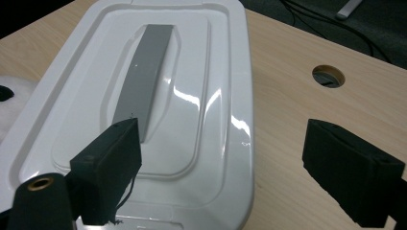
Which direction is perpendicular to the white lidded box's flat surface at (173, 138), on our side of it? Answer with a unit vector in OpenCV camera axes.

(-0.07, -0.52, -0.85)

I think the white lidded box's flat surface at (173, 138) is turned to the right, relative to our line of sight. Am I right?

no

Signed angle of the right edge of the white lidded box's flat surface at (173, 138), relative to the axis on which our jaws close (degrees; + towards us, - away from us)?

5

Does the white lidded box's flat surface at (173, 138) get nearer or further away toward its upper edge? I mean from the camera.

further away

